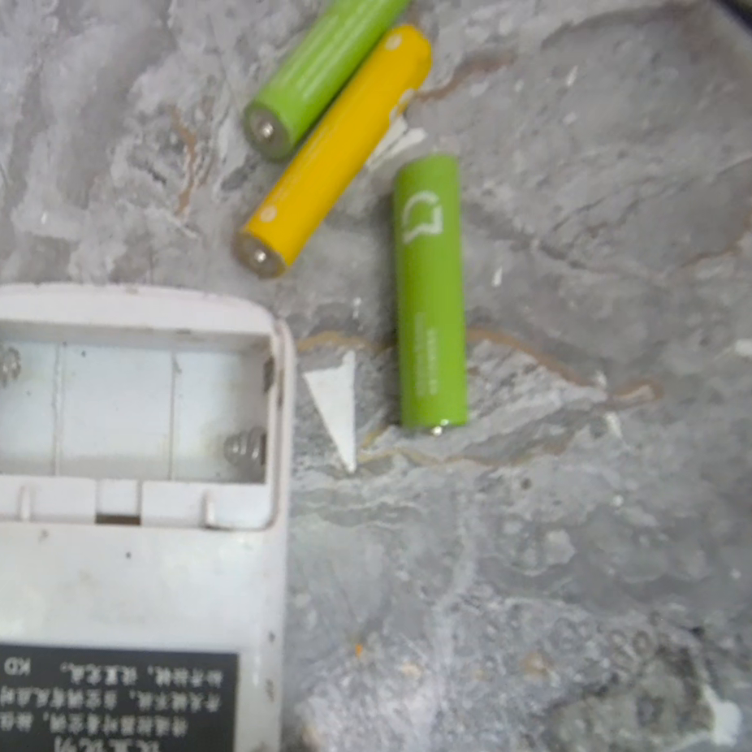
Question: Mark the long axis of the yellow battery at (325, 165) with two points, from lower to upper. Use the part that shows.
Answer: (250, 270) and (420, 32)

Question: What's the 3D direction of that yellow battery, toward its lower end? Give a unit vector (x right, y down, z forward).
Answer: [-0.51, 0.75, -0.43]

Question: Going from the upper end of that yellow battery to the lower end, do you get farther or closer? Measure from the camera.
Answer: Closer.

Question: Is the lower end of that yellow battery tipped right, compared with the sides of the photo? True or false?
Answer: False.

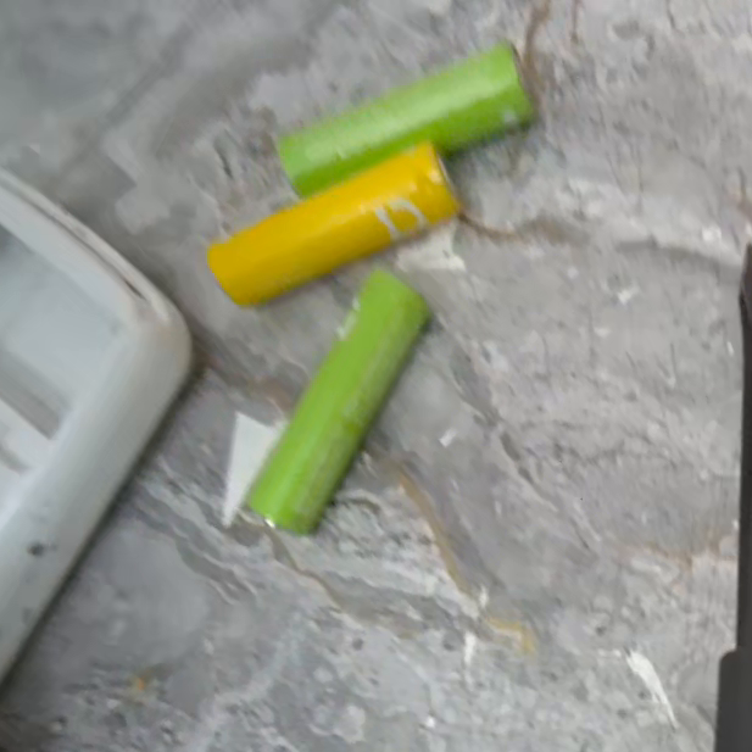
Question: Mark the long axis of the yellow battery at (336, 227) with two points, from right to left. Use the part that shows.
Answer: (447, 173) and (220, 284)

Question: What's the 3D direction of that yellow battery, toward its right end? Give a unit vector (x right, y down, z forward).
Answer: [0.84, -0.42, -0.36]

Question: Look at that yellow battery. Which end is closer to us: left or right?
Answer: Right.

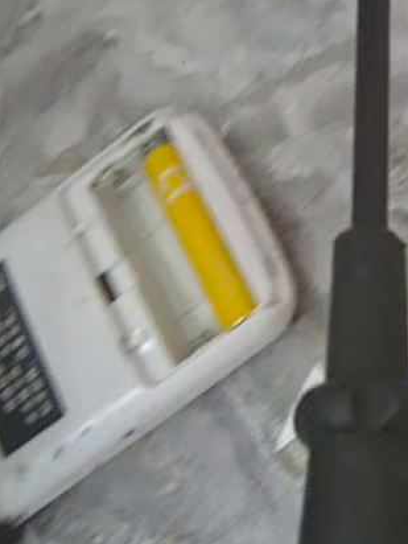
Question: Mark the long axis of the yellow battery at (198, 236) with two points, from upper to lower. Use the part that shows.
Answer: (154, 148) and (242, 322)

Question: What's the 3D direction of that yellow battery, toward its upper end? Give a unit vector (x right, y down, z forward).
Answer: [-0.44, -0.84, 0.33]

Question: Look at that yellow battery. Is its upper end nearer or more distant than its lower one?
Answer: More distant.

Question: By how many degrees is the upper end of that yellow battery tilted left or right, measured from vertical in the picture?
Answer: Left by 27 deg.

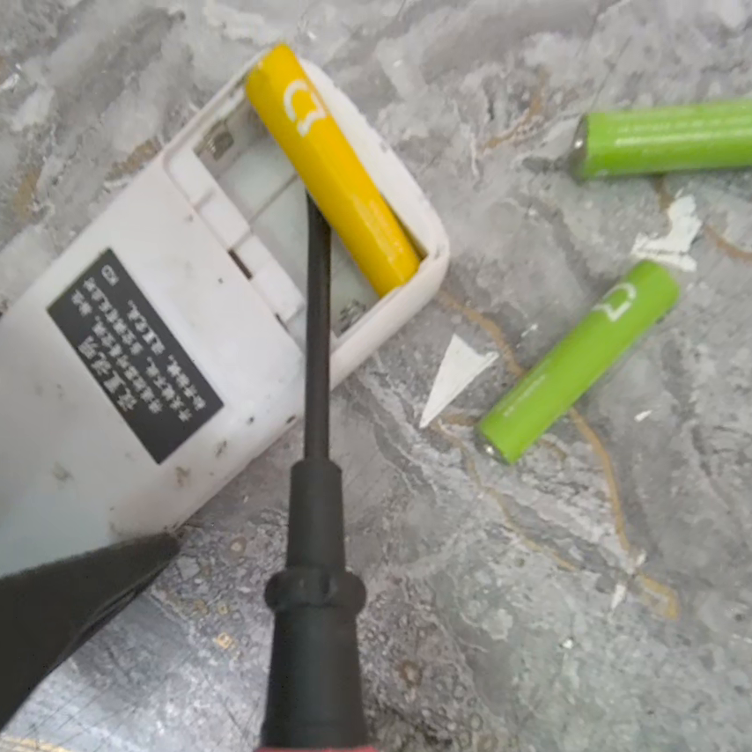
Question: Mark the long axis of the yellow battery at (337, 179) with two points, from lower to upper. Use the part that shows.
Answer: (402, 284) and (262, 59)

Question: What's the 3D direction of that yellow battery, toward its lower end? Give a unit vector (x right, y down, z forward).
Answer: [0.58, 0.81, 0.09]

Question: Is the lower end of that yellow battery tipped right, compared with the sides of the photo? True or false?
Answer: True.

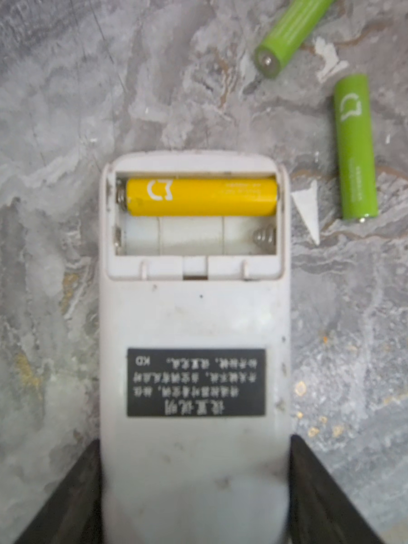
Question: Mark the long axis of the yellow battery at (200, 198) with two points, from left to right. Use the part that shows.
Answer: (123, 197) and (277, 198)

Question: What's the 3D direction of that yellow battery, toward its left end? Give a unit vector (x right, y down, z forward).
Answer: [-1.00, -0.01, -0.03]

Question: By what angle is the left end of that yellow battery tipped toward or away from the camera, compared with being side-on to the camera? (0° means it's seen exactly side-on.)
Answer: Toward by 1 deg.

